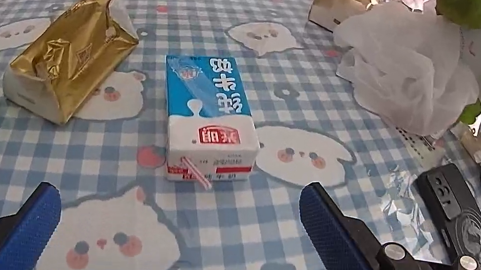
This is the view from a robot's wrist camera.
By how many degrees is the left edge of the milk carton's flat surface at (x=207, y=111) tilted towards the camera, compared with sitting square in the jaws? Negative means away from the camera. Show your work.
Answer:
Normal (right, down, forward): (0.20, -0.62, -0.75)
Line between the fingertips: (0.98, -0.01, 0.19)
Result: 4
